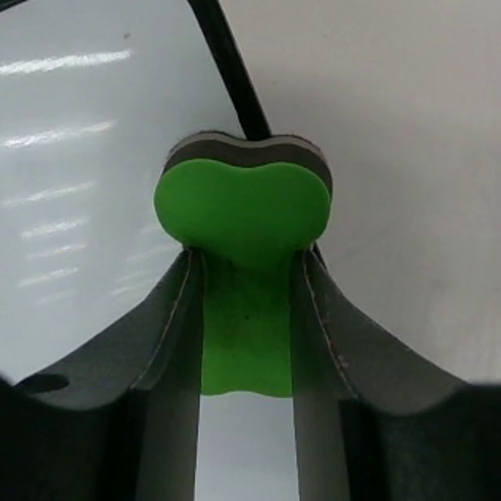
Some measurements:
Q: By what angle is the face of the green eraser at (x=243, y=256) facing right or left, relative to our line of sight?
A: Left by 4°
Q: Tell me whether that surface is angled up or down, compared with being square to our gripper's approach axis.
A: Up
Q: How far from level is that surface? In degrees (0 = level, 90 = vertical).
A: 38°
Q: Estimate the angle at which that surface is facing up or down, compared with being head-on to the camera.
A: Down by 30°
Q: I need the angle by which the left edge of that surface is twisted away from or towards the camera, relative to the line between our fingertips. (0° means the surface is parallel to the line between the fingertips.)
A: Away from the camera by 3°
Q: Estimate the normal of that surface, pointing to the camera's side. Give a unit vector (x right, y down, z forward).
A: x=-0.06, y=0.49, z=-0.87
